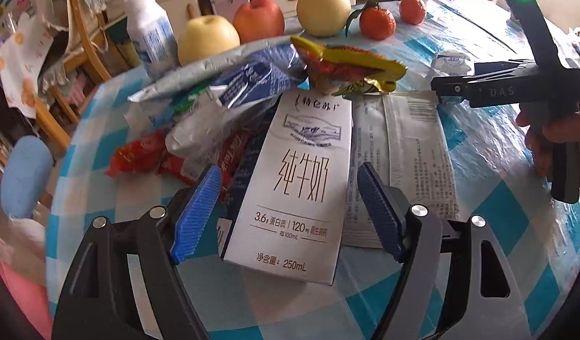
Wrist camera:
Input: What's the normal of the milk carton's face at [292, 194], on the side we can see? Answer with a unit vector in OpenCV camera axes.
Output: [0.13, -0.47, -0.88]
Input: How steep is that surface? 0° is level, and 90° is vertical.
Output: 14 degrees
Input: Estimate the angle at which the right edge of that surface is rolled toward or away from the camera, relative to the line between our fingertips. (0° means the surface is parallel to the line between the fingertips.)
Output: away from the camera by 7 degrees
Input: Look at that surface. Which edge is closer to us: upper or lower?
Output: the lower edge
